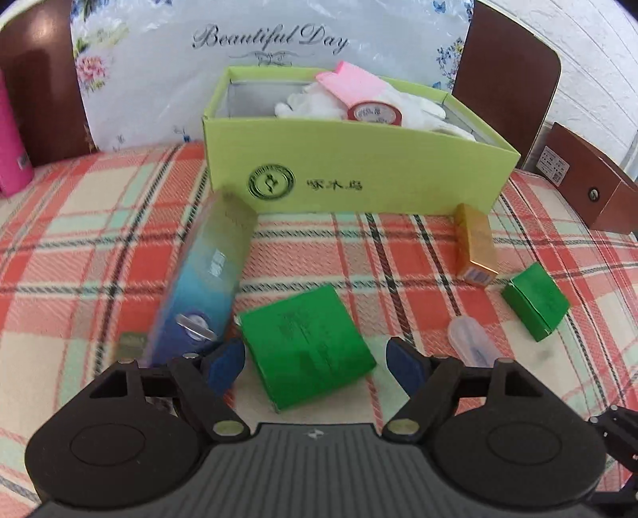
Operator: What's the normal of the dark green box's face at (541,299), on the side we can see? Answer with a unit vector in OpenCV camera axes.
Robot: [0.13, -0.64, -0.76]
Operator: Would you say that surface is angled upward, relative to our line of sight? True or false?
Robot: true
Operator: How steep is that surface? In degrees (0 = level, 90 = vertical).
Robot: 0 degrees
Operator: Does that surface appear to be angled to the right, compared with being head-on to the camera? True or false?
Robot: true
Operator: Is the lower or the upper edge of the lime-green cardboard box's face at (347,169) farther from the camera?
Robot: lower
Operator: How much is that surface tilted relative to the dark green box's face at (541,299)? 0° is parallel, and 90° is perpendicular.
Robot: 89 degrees
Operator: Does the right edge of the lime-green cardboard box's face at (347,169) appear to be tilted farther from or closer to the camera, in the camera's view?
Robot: farther
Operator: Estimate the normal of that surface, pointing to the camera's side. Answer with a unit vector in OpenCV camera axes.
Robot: [0.15, 0.78, -0.60]
